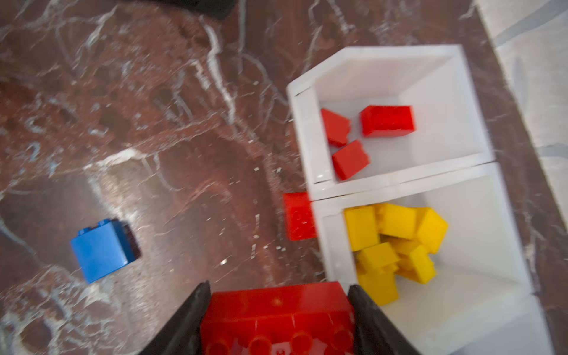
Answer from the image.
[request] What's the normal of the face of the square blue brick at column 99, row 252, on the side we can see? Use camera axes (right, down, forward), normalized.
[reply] (0.24, -0.17, -0.96)
